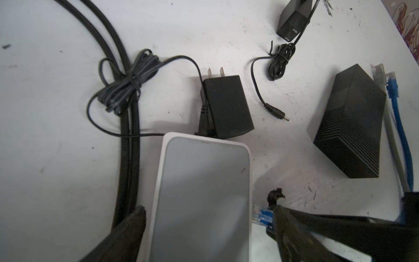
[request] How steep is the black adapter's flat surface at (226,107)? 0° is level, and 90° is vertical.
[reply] 4°.
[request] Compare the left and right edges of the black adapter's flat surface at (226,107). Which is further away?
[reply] The right edge.
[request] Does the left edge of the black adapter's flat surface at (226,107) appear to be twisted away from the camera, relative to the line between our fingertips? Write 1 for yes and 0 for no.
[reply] 0
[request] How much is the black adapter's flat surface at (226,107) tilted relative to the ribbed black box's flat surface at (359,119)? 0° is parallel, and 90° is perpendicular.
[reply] 3°.
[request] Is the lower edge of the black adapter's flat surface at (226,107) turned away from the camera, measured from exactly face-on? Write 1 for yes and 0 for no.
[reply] 0
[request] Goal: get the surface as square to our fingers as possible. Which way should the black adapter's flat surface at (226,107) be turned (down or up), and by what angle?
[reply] Turn it 42° down.
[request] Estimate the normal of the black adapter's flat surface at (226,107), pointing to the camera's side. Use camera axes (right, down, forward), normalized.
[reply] (0.27, -0.23, -0.93)
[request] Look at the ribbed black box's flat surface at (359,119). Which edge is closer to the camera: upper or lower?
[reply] The lower edge.
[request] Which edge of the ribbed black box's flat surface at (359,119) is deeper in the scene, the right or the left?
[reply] The right edge.
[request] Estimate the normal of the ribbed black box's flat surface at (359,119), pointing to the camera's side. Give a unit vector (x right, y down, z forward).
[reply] (0.32, -0.26, -0.91)
